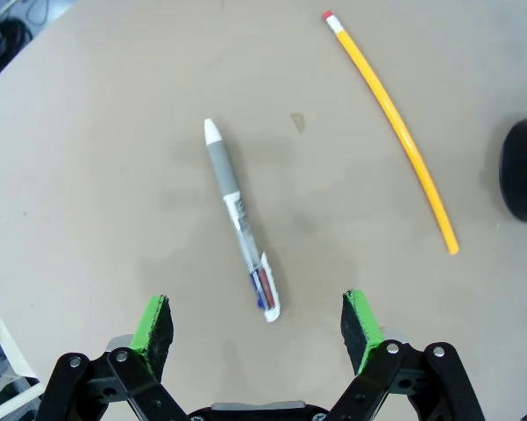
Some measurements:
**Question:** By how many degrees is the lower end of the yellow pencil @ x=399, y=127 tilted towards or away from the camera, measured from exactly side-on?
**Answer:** Away from the camera by 5°

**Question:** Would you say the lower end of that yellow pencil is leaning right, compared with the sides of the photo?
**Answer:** Yes

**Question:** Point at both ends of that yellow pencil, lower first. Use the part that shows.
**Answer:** x=455, y=253 and x=325, y=11

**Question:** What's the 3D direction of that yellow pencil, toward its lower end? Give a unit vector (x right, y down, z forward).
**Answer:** (0.50, 0.86, 0.09)

